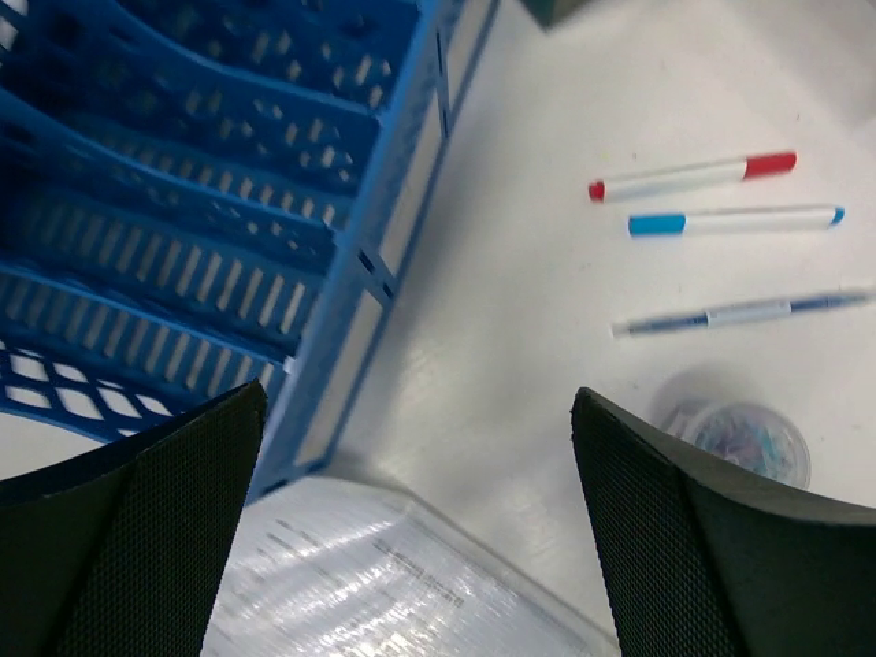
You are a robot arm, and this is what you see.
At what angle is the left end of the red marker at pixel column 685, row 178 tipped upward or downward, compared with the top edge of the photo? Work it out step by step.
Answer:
Ends: left column 589, row 192; right column 796, row 161
Result: 9 degrees down.
